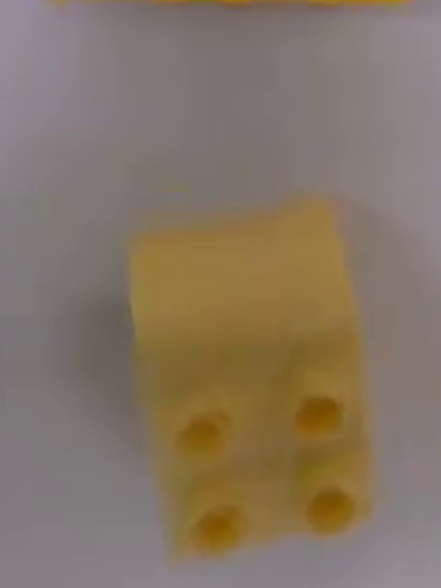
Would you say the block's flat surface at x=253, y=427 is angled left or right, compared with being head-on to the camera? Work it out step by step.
Normal (right, down, forward): [0.15, 0.45, -0.88]
Result: right
